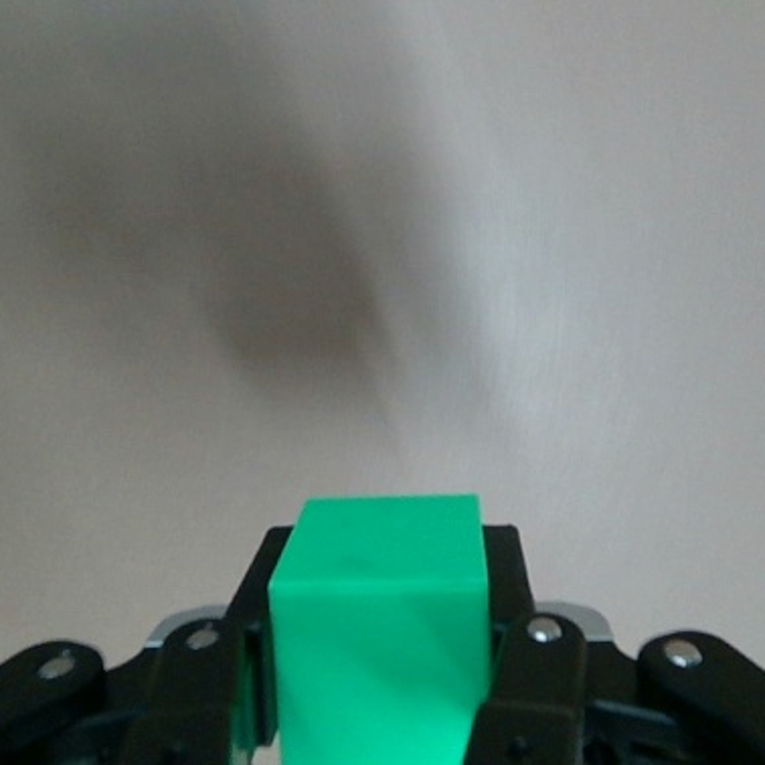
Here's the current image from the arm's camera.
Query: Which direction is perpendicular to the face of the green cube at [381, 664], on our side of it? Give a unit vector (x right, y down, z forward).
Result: (-0.07, 0.15, -0.99)
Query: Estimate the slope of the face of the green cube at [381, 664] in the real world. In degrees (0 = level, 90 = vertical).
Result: 6°.
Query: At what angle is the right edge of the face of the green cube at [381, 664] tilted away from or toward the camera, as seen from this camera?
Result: Toward by 4°.
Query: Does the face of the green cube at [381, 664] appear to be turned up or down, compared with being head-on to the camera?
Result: Down.
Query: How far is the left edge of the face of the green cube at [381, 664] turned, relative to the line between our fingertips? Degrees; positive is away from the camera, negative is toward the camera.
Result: 0
